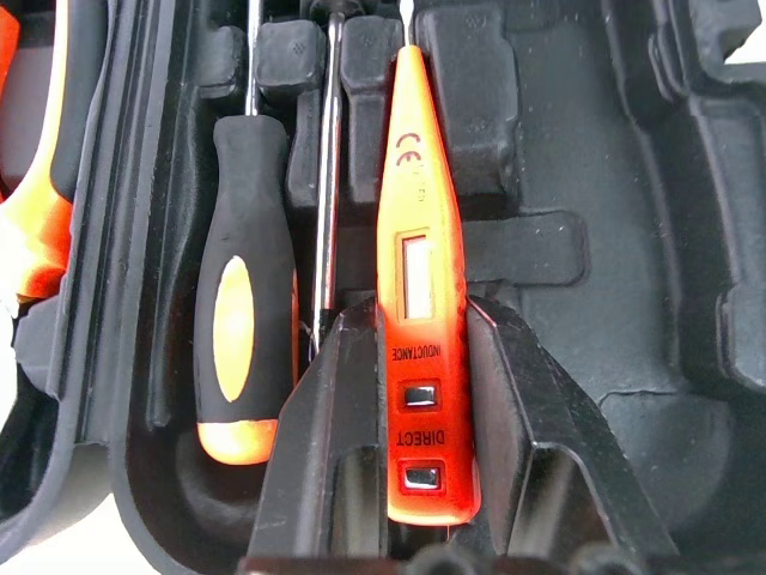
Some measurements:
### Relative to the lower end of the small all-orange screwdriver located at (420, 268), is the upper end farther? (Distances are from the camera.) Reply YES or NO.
YES

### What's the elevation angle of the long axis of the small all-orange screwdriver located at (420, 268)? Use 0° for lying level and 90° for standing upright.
5°

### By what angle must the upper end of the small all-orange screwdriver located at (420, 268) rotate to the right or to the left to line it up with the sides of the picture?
turn it 3° to the right

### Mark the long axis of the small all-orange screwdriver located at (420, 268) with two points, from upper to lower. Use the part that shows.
(406, 0) and (433, 525)

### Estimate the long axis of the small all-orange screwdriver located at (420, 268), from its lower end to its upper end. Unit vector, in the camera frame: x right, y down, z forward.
[-0.02, -0.95, 0.31]

